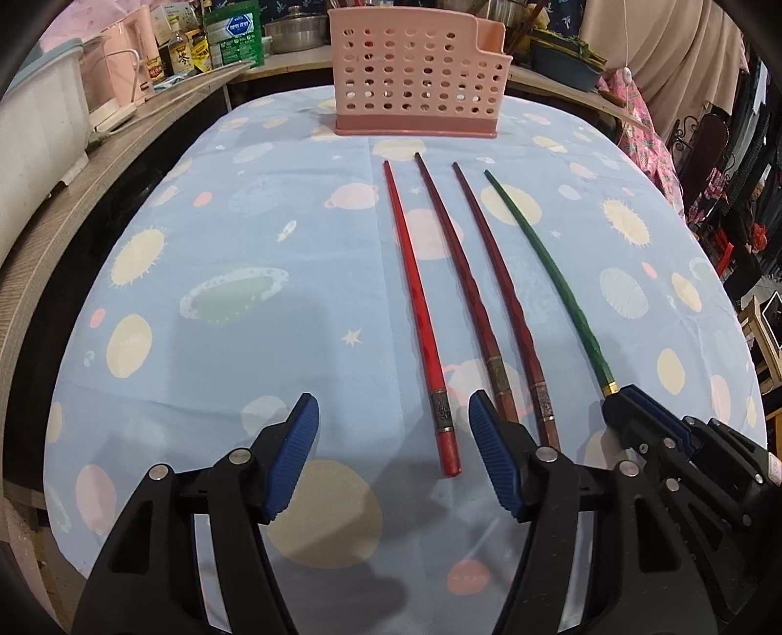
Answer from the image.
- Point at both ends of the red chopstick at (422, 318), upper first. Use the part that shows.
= (385, 161) and (453, 476)
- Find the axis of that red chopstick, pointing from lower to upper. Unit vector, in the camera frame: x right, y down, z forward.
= x=-0.13, y=-0.85, z=0.52
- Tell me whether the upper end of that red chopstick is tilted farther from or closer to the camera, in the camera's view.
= farther
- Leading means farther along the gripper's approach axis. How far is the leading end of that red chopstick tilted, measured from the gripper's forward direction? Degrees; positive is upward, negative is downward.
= 43
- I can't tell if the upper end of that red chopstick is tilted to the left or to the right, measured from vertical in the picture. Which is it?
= left
